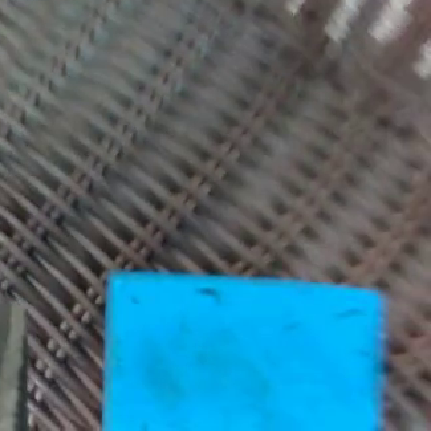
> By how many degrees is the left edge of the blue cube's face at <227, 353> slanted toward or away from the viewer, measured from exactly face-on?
Toward by 9°
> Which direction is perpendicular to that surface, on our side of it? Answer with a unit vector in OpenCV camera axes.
x=0.15, y=-0.09, z=-0.99
